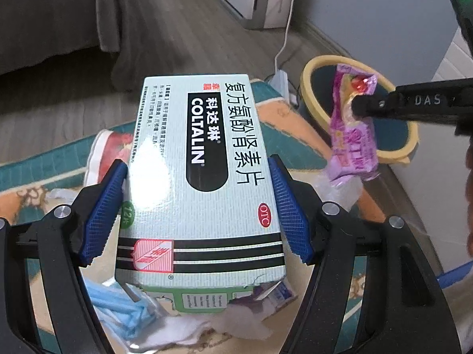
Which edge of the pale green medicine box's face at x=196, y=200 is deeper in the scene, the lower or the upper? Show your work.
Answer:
Normal (right, down, forward): [0.08, -0.46, -0.88]
Result: upper
